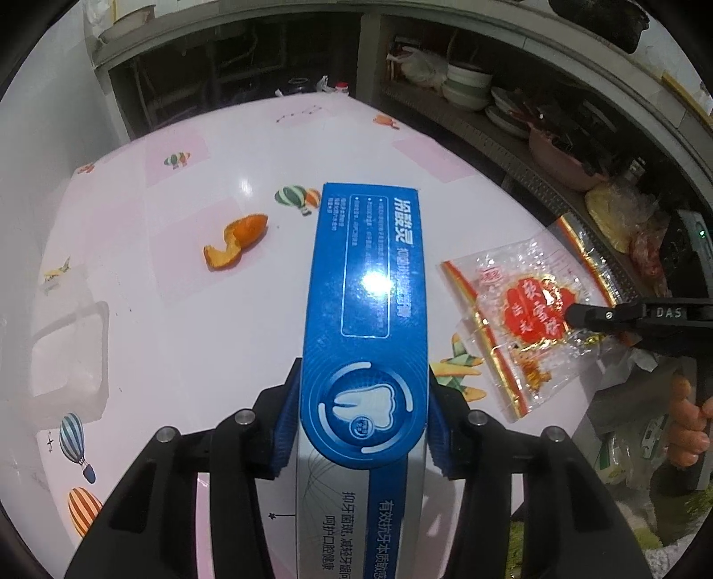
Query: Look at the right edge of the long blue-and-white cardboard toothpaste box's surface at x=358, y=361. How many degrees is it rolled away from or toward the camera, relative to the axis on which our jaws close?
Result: 1 degree away
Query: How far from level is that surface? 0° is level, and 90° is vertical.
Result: 8 degrees
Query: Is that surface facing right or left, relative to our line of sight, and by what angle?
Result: 2 degrees right
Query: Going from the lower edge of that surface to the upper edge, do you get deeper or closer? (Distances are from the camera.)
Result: deeper
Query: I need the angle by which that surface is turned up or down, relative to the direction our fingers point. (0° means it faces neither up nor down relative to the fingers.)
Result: 37 degrees up
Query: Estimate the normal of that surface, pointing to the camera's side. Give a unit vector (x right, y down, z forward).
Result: x=0.03, y=-0.40, z=-0.92
